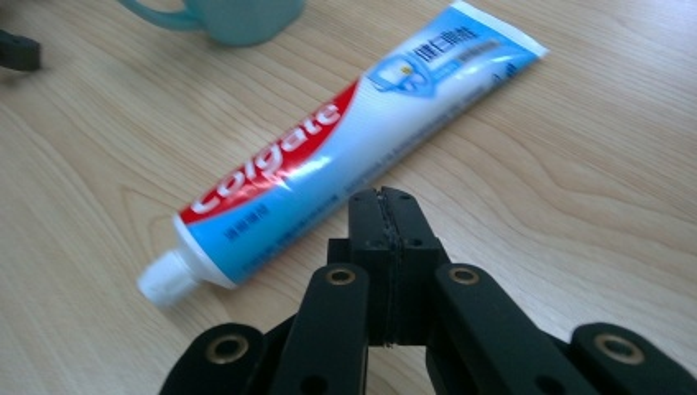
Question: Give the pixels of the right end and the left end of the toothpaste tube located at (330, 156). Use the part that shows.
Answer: (520, 10) and (148, 298)

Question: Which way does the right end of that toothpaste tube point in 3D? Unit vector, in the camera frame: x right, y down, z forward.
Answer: x=0.73, y=-0.61, z=0.30

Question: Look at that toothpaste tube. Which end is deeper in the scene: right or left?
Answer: The right end.

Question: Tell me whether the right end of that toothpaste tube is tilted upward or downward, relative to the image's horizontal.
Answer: Upward.

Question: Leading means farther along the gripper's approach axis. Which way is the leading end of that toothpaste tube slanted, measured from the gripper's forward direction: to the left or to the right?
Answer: To the right.

